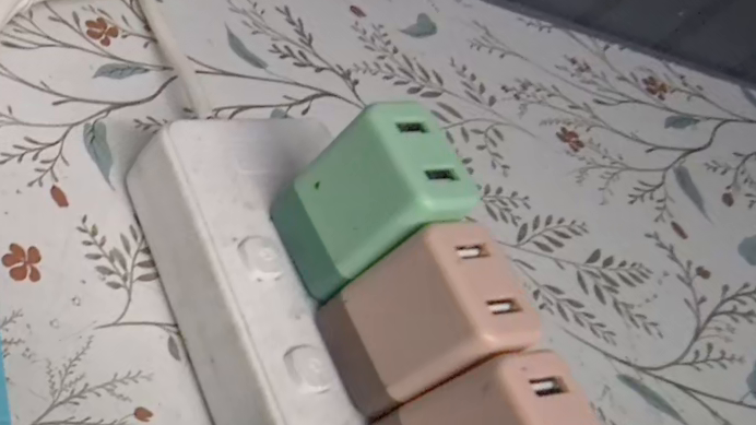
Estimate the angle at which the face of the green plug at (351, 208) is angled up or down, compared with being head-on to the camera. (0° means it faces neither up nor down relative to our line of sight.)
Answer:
0°
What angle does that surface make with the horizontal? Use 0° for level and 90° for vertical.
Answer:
88°
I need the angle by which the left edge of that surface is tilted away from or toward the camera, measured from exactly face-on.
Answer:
42° away from the camera
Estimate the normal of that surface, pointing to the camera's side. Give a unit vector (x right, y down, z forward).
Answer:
(-0.65, 0.00, -0.76)
